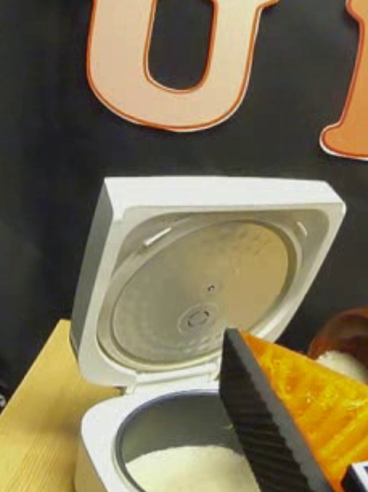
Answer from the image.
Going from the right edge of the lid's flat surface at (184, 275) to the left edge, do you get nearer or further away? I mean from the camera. Nearer.
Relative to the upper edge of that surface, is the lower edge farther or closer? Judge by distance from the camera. Farther.
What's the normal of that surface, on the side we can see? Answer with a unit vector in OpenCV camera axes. (0.46, 0.60, -0.66)
